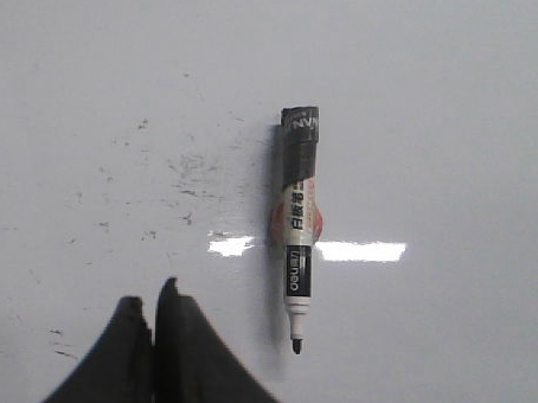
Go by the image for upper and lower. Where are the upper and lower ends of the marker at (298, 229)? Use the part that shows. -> (300, 107) and (297, 353)
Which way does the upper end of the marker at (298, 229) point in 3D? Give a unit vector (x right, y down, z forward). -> (0.02, -0.99, 0.15)
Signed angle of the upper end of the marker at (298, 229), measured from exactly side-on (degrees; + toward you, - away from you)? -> -6
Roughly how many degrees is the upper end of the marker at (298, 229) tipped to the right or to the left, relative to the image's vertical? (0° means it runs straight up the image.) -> 1 degree to the right
